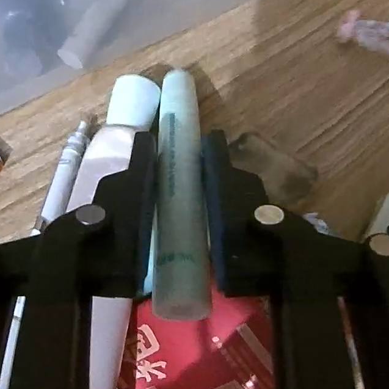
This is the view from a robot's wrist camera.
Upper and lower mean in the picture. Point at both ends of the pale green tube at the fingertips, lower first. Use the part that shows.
[183, 320] and [178, 70]
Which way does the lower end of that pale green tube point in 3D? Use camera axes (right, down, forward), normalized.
(0.05, 0.78, -0.62)
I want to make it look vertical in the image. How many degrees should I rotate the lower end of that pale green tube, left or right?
turn it left by 1 degree
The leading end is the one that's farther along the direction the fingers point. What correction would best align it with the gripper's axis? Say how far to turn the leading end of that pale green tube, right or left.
turn it right by 1 degree
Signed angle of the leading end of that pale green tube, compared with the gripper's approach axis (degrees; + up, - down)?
14
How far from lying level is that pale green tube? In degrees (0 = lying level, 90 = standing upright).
24 degrees
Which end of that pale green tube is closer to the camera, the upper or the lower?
lower
